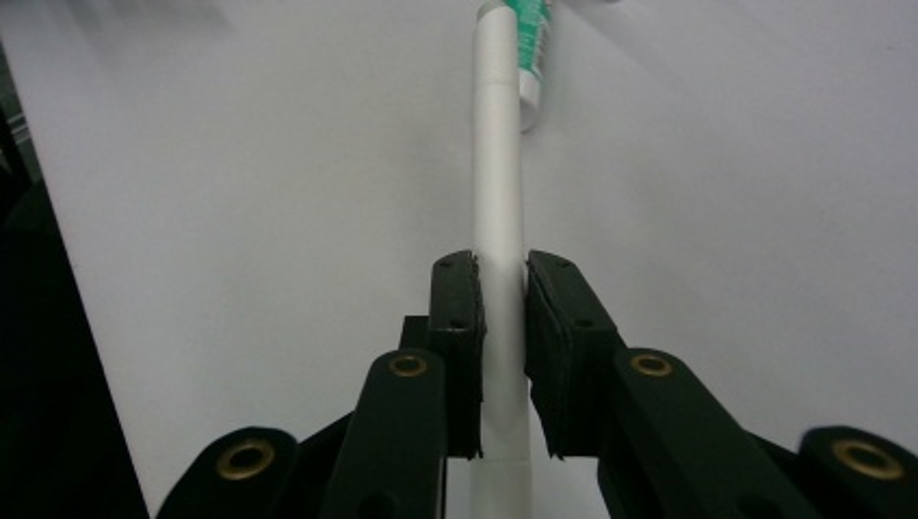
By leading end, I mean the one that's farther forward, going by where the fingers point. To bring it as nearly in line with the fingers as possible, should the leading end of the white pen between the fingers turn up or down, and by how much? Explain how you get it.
Ends: upper (492, 0); lower (510, 518)
Axis, lower to upper (right, down, forward): [-0.01, -0.98, 0.22]
Fingers: [-0.01, -0.31, 0.95]
Result: turn it 60 degrees down

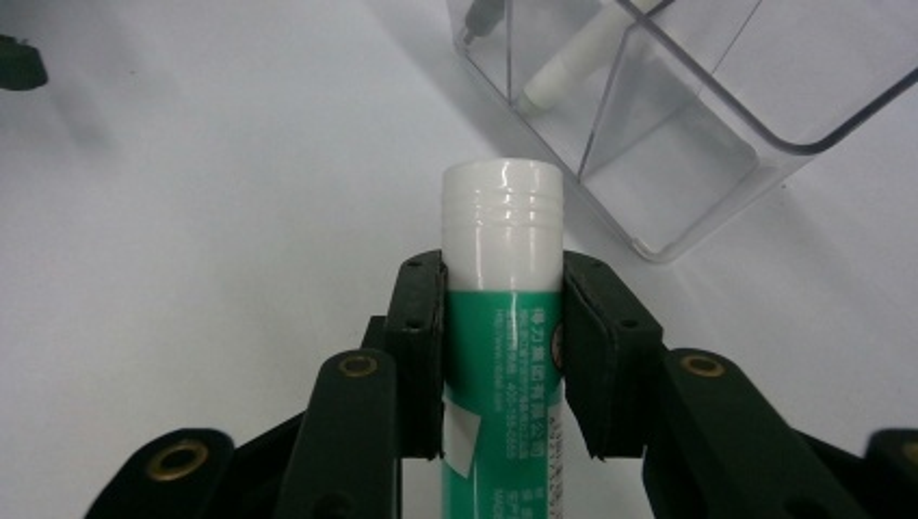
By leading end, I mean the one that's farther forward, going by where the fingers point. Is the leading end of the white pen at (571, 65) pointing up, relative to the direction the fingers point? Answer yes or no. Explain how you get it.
Ends: left (518, 111); right (630, 15)
Axis, right to left (right, down, forward): [-0.11, -0.11, 0.99]
Fingers: [-0.01, -0.31, 0.95]
Result: no

